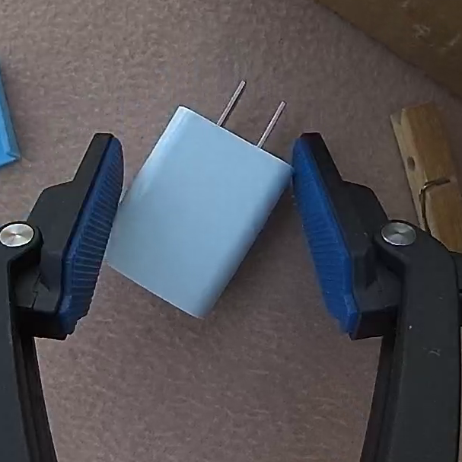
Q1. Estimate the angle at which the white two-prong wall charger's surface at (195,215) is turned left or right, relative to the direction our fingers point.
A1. 6 deg left

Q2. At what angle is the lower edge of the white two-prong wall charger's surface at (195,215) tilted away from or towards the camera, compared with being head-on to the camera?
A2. 7 deg away from the camera

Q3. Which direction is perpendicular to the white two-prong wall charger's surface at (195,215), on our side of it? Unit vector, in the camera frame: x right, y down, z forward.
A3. [-0.03, 0.15, -0.99]

